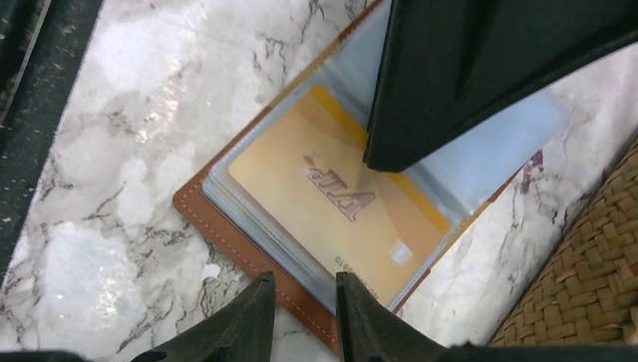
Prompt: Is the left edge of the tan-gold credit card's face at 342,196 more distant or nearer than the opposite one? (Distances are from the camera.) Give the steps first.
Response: Normal (right, down, forward): x=0.24, y=-0.15, z=-0.96
Result: Nearer

